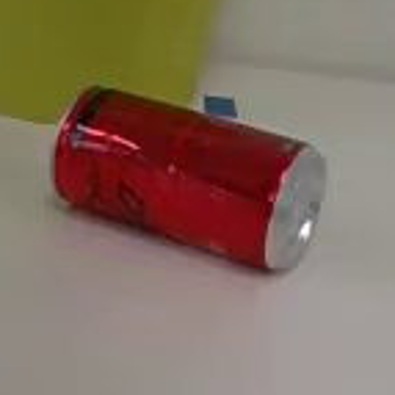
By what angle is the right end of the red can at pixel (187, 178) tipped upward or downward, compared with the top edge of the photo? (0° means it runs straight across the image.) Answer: 20 deg down.
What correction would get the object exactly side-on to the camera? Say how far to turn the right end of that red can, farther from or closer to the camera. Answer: Turn it 22 deg farther from the camera.
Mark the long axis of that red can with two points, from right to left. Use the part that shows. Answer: (315, 224) and (59, 132)
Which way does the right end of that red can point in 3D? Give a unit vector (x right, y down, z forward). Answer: [0.88, 0.32, -0.35]
